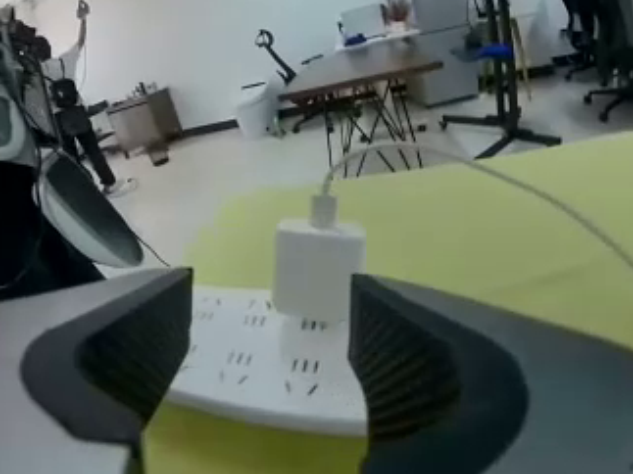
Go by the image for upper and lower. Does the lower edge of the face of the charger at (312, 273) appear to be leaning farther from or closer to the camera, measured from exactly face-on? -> Farther.
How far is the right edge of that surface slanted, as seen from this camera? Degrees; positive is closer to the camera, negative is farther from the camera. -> 10
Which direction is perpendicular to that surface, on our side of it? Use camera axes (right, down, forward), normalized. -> (-0.14, 0.28, -0.95)
